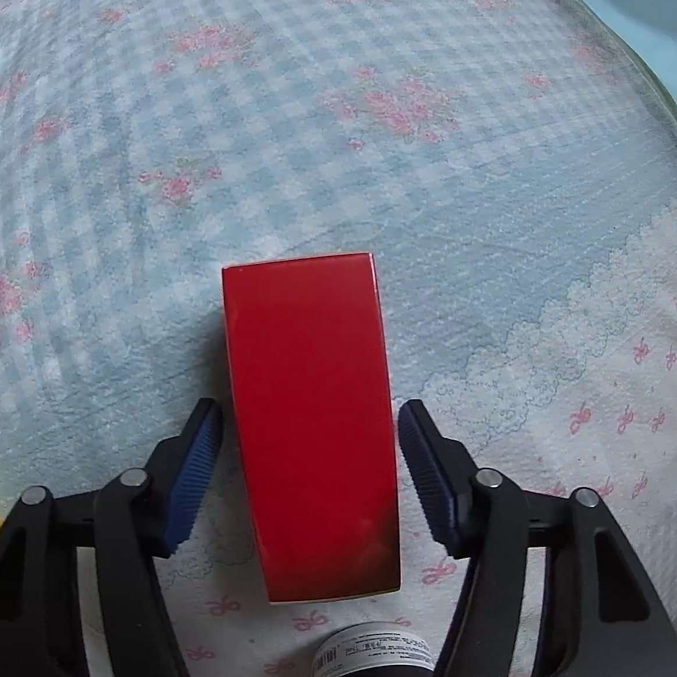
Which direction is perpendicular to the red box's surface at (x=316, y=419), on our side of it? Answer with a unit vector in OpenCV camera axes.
x=0.08, y=-0.04, z=-1.00
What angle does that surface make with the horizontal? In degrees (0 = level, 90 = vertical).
1 degree
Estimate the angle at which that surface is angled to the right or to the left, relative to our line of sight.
Right by 1 degree
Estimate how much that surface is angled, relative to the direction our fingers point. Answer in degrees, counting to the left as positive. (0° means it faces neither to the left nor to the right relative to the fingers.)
0
